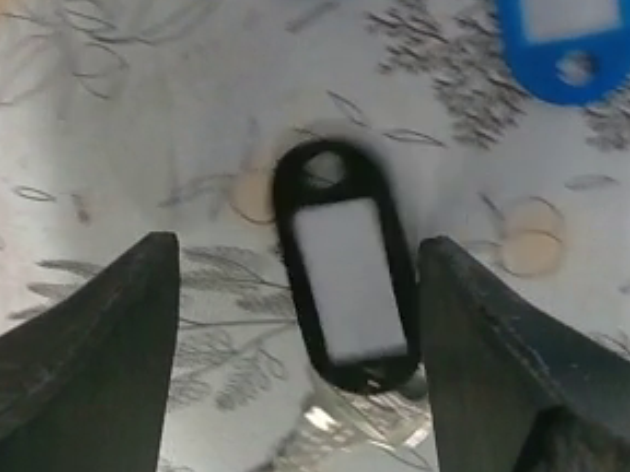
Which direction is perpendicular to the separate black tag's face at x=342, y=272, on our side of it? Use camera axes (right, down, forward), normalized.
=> x=-0.10, y=0.38, z=-0.92
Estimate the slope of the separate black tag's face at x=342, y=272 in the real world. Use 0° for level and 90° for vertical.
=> 0 degrees.
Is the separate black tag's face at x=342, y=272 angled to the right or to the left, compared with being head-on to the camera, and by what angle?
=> Left by 5 degrees.
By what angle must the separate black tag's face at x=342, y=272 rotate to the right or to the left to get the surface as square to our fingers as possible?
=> Turn it right by 8 degrees.
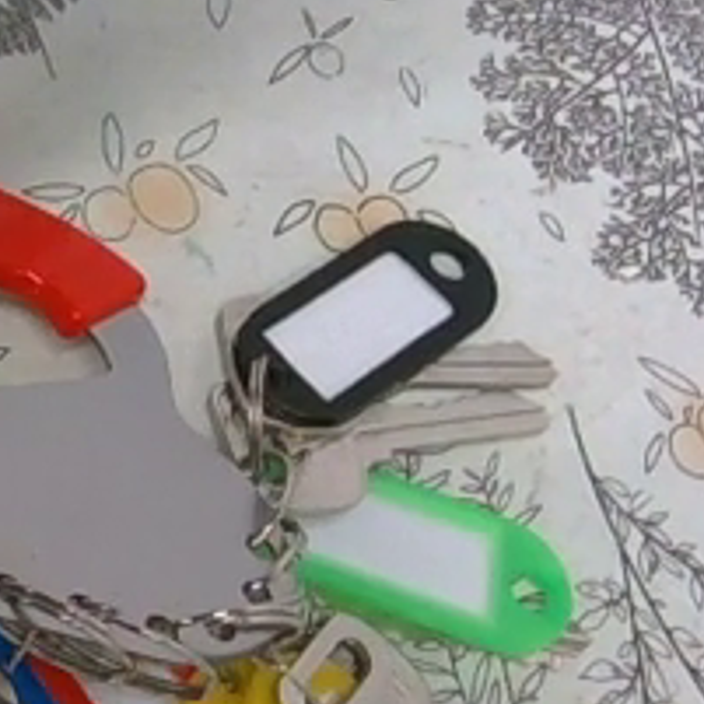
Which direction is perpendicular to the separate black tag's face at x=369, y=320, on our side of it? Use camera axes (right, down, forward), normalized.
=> x=0.38, y=-0.39, z=-0.84
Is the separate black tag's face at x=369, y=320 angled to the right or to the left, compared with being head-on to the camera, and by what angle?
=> Right by 25 degrees.
